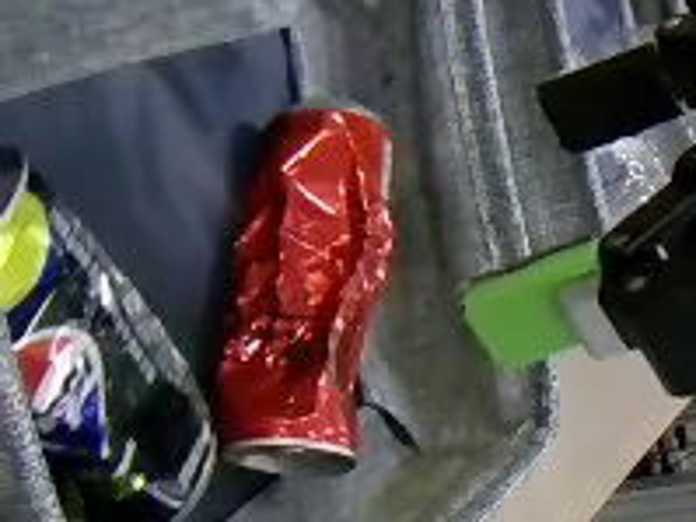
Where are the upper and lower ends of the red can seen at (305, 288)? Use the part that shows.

(347, 107) and (273, 472)

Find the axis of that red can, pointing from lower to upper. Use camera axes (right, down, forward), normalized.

(0.17, -0.89, 0.43)

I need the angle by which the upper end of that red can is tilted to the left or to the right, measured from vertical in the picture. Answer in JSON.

{"direction": "right", "degrees": 11}

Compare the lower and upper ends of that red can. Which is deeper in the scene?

upper

